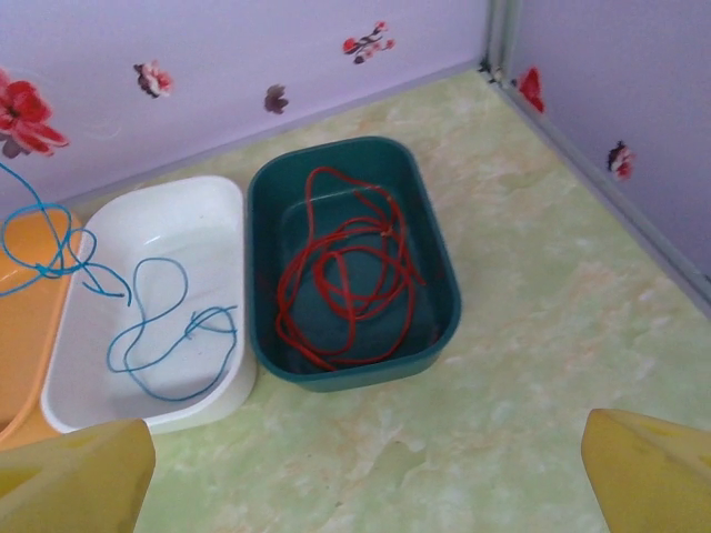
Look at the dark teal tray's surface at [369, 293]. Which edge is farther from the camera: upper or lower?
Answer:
Upper.
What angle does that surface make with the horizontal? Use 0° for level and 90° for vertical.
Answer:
2 degrees.
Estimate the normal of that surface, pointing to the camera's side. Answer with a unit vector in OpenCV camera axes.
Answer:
x=-0.16, y=-0.53, z=-0.83
